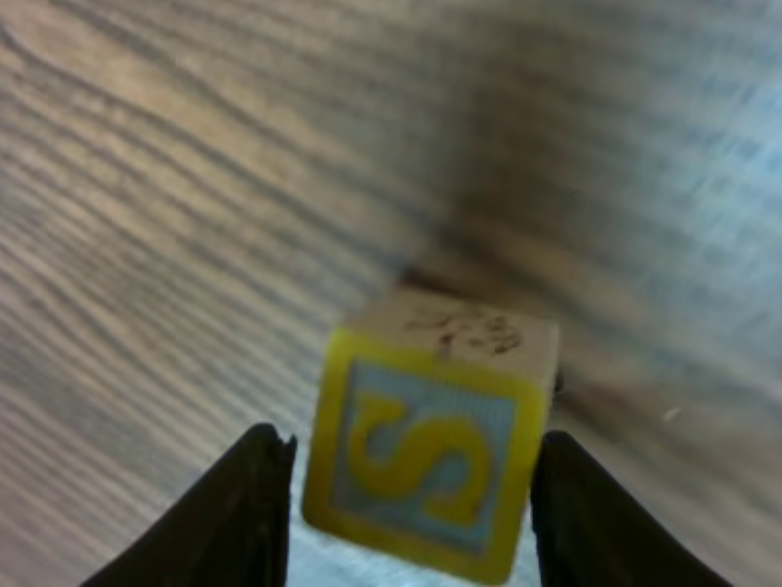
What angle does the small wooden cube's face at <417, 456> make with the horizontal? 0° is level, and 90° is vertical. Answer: 11 degrees
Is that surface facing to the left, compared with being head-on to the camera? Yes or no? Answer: yes
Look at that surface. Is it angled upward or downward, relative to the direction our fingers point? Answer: upward
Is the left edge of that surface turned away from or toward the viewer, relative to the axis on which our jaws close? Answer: away from the viewer
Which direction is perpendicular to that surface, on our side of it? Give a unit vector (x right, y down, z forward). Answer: [-0.23, 0.01, -0.97]
